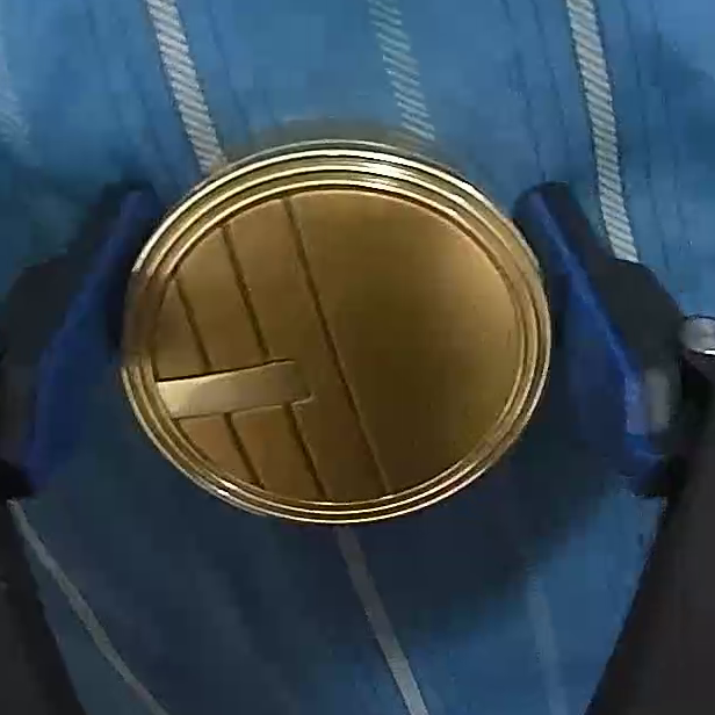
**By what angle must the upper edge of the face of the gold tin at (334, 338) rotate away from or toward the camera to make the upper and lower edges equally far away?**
turn it 21 degrees away from the camera

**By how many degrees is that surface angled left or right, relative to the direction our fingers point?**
2 degrees left

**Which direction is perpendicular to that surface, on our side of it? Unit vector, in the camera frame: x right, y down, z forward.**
x=0.01, y=0.38, z=-0.92

